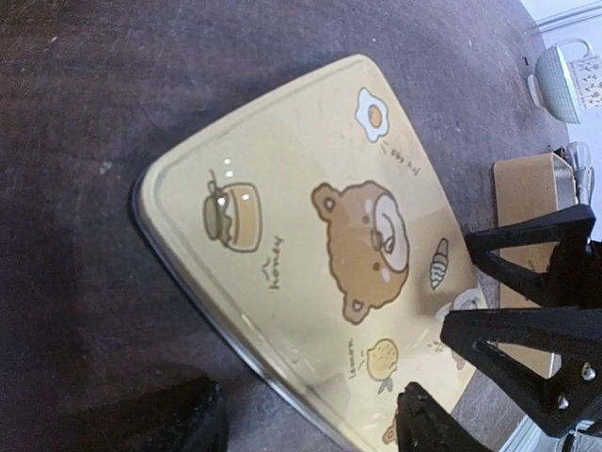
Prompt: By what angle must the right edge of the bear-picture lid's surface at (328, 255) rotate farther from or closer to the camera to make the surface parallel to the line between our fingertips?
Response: turn it 36° closer to the camera

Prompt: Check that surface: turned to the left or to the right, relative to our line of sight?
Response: right

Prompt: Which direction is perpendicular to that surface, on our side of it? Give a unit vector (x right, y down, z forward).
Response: x=0.55, y=-0.06, z=-0.83

